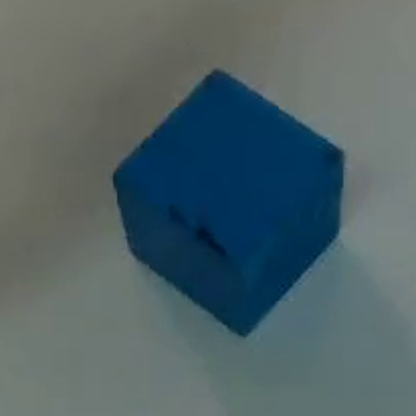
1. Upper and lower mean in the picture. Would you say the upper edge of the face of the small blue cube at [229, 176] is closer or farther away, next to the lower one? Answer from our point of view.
farther away
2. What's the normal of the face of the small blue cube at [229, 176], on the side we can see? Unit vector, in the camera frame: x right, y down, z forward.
x=-0.03, y=-0.52, z=-0.86
